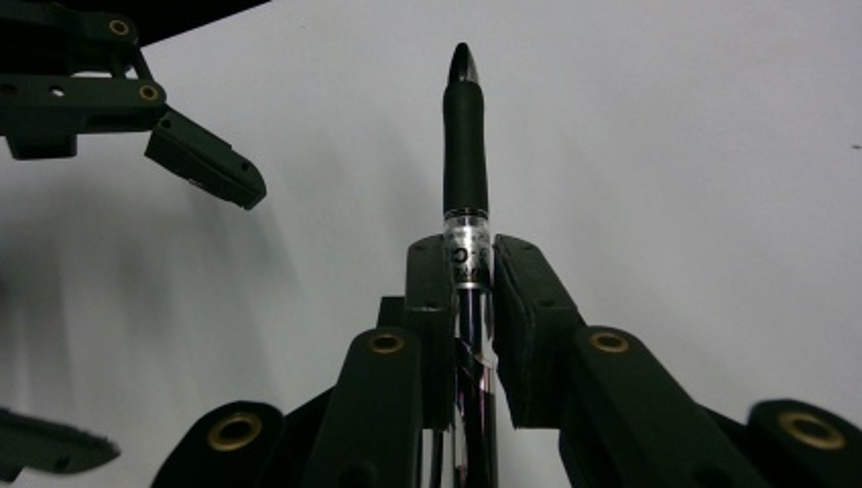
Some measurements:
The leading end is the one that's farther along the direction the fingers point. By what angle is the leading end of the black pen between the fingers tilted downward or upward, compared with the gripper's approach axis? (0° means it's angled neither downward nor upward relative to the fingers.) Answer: Up by 52 degrees
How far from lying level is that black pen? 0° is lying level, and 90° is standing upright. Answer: 7 degrees
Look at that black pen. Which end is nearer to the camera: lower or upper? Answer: Lower
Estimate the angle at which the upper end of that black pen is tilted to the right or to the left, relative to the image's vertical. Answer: Left by 3 degrees
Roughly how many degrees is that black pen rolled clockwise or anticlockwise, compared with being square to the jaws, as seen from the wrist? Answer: Anticlockwise by 1 degree
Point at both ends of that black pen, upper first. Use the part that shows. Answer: column 459, row 43 and column 479, row 487
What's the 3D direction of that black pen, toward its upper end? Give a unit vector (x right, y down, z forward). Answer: (-0.01, -0.94, 0.35)
